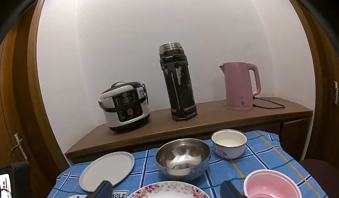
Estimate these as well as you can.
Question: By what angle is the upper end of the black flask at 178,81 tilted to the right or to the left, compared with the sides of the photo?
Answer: 12 deg left.

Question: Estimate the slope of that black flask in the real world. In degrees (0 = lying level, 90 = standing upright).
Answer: 88 deg.

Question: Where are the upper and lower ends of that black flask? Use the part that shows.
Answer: 169,42 and 185,120

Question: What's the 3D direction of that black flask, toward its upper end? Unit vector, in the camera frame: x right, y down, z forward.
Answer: [-0.20, -0.97, -0.11]

